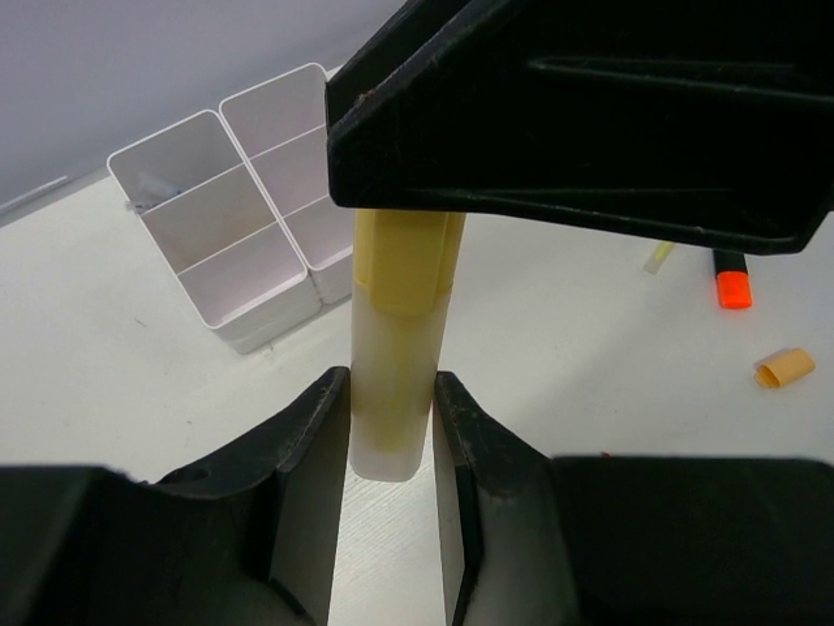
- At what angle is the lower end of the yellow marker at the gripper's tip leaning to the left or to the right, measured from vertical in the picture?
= To the left by 6 deg
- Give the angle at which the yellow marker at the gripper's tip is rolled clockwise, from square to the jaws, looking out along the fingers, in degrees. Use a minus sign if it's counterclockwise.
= 6
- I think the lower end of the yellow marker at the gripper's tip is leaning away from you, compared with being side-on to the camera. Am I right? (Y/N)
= Y
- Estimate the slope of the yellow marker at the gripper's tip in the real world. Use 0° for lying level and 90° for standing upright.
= 60 deg
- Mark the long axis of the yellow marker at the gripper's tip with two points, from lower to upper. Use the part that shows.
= (x=381, y=480) and (x=412, y=209)
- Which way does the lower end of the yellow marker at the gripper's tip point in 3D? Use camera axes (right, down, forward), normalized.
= x=-0.11, y=0.79, z=0.60
